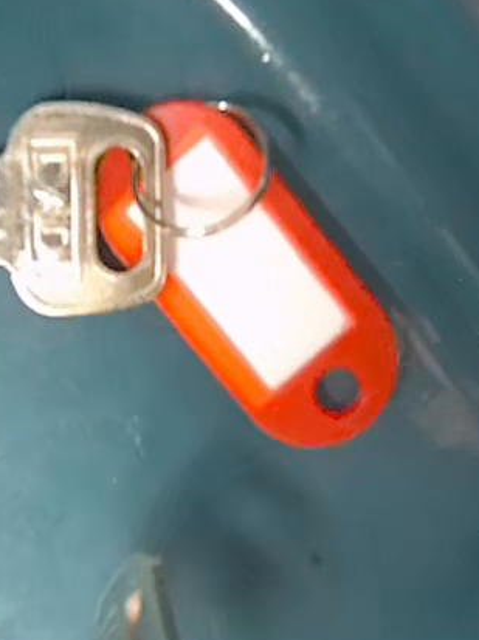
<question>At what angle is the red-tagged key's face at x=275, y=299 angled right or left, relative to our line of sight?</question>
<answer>6 degrees right</answer>
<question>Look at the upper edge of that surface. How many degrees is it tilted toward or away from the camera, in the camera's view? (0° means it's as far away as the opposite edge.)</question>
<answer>9 degrees toward the camera</answer>
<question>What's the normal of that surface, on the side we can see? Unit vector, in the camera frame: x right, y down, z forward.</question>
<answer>[0.07, 0.17, -0.98]</answer>
